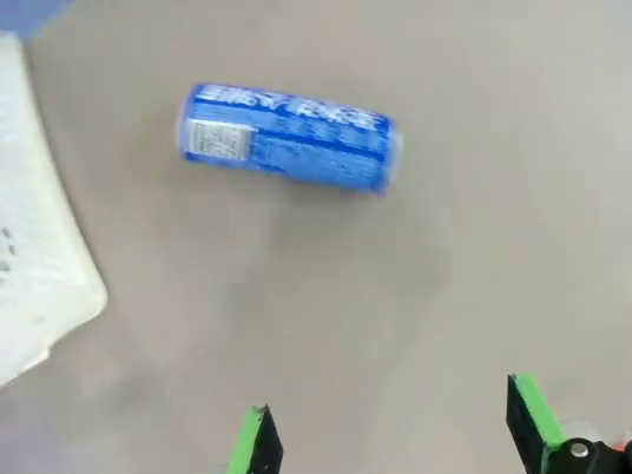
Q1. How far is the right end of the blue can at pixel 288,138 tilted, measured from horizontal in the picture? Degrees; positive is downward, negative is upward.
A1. 13

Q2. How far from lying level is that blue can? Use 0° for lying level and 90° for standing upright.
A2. 1 deg

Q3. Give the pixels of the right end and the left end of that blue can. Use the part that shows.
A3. 394,166 and 181,116

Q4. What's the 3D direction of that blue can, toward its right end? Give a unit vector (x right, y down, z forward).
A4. x=0.97, y=0.22, z=0.10

